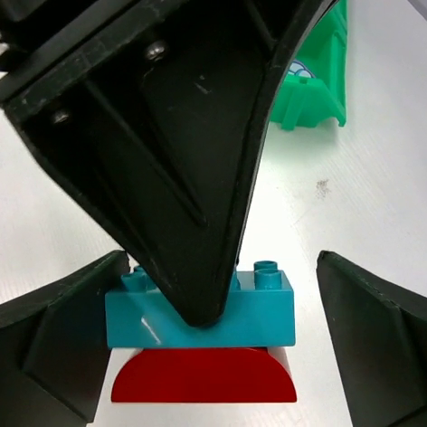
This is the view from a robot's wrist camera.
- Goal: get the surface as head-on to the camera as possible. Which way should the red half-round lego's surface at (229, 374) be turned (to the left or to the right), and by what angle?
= Turn it 3° right
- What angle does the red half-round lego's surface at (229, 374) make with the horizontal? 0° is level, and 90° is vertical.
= 29°
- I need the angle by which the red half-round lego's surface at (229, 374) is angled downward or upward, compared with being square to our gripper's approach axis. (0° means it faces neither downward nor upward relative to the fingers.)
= 43° up
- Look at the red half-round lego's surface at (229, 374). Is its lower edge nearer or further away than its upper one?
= Further away
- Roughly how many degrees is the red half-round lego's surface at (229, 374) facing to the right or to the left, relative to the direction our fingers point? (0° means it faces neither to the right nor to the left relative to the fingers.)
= 4° left
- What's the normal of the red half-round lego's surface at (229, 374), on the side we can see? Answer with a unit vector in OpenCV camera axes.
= [-0.09, 0.12, -0.99]
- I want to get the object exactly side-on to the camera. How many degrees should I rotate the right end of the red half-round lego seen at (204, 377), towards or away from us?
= Turn it 6° away from us
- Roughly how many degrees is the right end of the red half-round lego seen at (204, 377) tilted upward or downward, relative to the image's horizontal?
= 1° up
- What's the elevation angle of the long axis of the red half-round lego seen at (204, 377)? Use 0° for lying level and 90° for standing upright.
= 5°
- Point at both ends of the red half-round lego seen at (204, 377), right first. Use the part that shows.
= (294, 375) and (113, 378)
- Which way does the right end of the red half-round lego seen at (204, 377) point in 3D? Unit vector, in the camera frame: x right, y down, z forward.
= [1.00, -0.04, -0.07]
